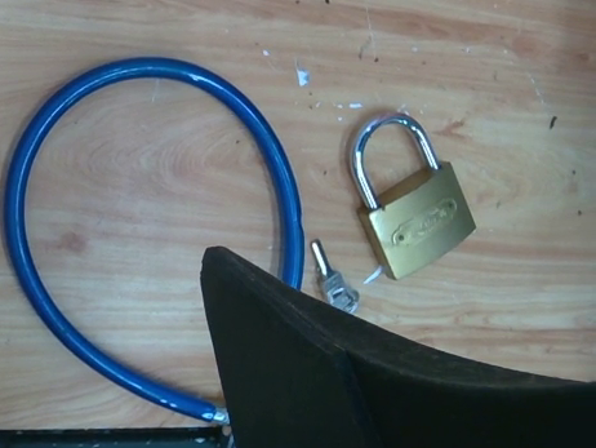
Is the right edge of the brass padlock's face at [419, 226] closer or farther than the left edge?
Farther

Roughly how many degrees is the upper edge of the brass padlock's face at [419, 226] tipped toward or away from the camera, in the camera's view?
14° toward the camera

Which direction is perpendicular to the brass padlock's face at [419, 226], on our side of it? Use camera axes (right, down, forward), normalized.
(0.53, 0.19, -0.82)

